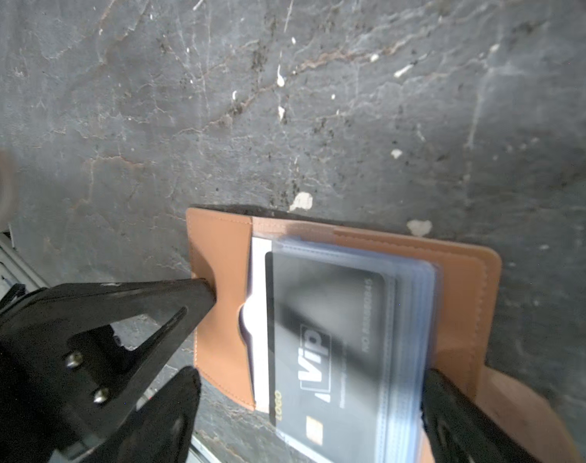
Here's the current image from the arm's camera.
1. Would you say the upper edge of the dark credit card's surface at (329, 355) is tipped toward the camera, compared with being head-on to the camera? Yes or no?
Yes.
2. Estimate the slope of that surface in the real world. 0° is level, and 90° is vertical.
1°.
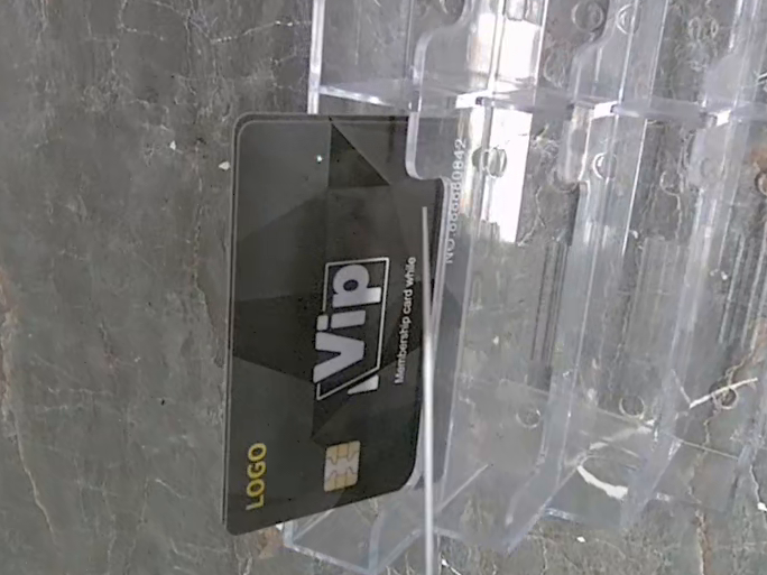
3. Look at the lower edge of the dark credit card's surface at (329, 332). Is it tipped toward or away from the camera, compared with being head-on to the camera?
Away from the camera.
